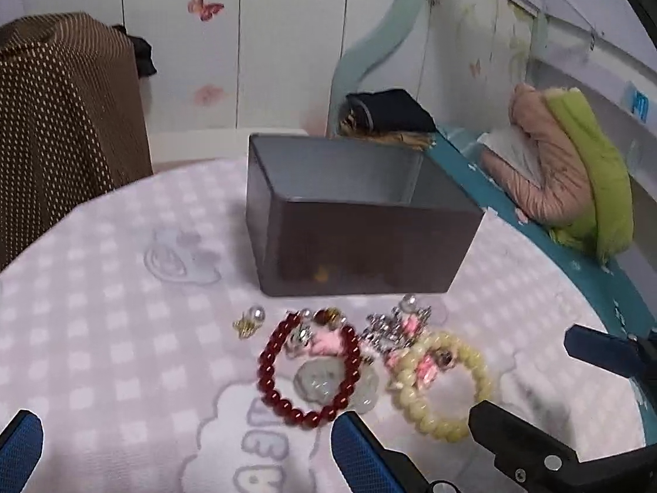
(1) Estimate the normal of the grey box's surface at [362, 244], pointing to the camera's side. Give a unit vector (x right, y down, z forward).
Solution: [0.28, 0.61, -0.75]
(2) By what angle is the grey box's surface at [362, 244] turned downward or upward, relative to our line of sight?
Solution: Down by 40 degrees.
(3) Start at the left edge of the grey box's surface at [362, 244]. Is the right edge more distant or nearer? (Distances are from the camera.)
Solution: More distant.
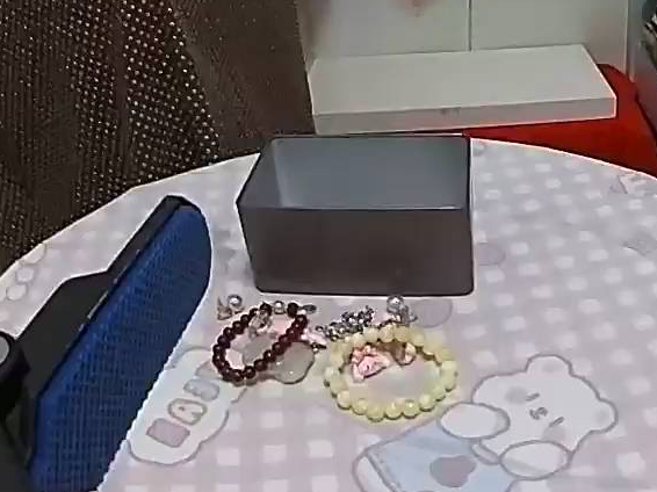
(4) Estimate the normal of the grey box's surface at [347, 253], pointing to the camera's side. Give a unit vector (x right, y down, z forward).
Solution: [-0.18, 0.59, -0.79]
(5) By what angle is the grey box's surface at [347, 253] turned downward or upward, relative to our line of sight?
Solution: Down by 37 degrees.
